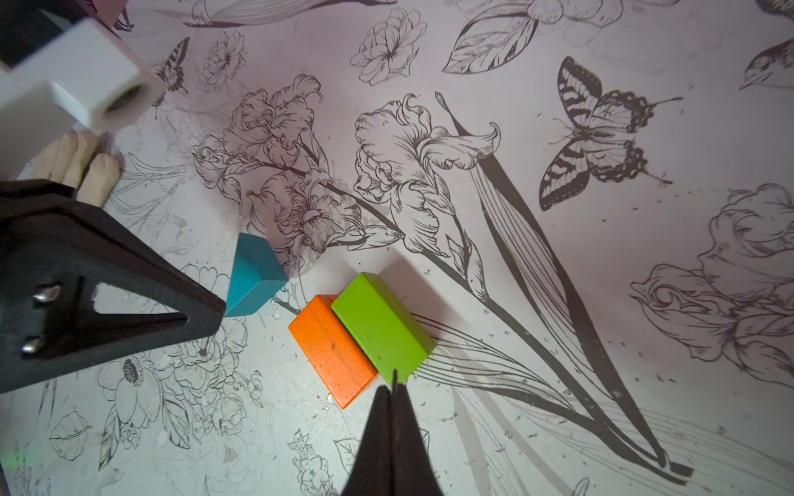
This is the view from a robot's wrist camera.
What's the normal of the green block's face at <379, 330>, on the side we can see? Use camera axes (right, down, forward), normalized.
[-0.30, -0.13, -0.95]
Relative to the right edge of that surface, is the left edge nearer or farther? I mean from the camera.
Farther.
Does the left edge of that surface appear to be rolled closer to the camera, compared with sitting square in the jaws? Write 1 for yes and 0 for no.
0
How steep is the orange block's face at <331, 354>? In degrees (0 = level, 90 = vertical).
1 deg.
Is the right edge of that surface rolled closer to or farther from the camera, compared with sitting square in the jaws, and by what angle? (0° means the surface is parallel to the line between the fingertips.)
16 deg closer to the camera.
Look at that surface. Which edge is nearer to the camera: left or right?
The right edge.
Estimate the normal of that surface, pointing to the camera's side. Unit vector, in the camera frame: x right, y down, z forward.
[-0.25, -0.15, -0.96]
